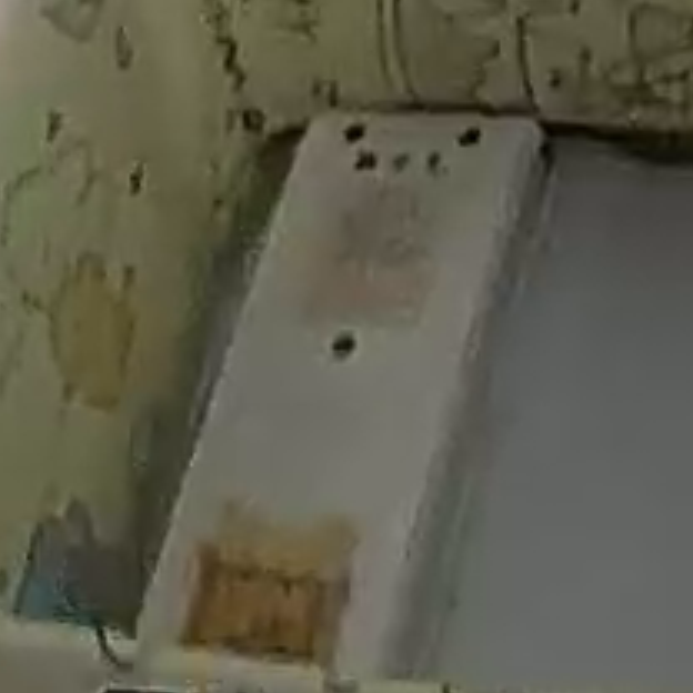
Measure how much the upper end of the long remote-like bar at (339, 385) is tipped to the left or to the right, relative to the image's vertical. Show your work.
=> Ends: upper (428, 91); lower (258, 680)
Result: 16 deg to the right
